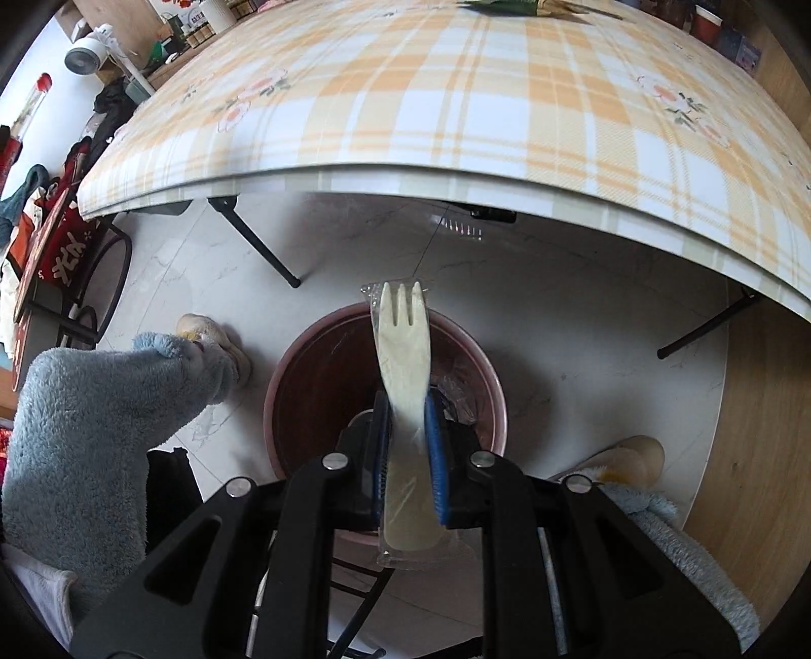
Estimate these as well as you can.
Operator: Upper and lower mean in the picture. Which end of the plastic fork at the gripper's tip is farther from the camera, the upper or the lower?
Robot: Upper.
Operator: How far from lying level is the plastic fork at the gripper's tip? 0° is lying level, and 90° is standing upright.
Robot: 5°.
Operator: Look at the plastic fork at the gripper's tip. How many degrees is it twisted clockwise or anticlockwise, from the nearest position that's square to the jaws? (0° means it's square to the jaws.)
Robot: 3° anticlockwise.
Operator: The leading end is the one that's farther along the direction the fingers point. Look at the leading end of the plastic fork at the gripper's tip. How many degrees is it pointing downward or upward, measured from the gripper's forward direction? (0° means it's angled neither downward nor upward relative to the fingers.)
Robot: 51° up.
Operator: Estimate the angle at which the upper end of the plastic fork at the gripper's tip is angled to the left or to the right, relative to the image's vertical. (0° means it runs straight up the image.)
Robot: 2° left.
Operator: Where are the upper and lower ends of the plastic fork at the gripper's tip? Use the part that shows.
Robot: 403,282 and 412,550
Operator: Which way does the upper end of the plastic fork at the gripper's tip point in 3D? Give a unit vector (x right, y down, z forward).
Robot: x=-0.03, y=-0.92, z=0.39
